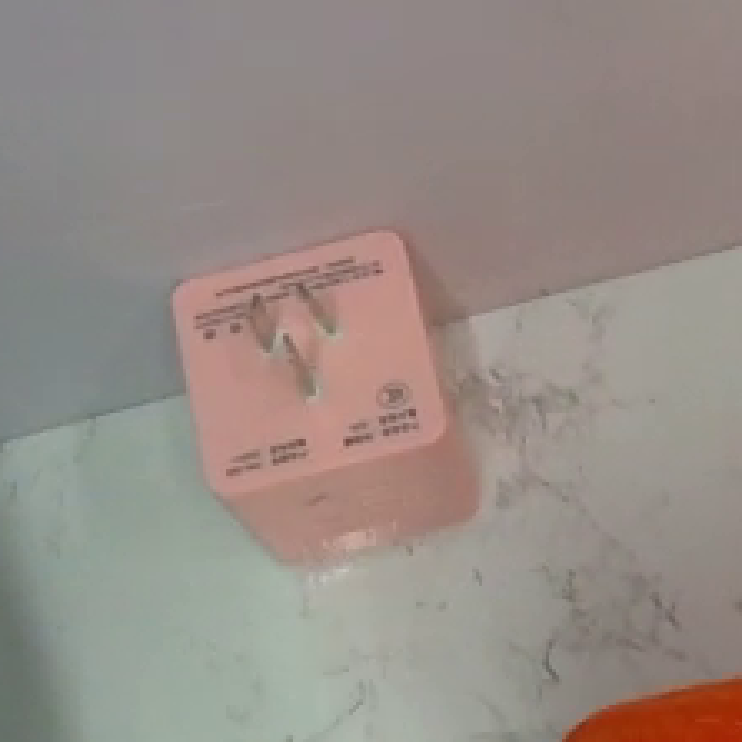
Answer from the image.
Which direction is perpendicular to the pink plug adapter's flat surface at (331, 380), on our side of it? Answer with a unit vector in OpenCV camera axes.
x=-0.17, y=-0.39, z=-0.90
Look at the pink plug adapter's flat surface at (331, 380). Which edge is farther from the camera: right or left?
Left
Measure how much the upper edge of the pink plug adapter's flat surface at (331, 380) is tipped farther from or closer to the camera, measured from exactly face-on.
23 degrees farther
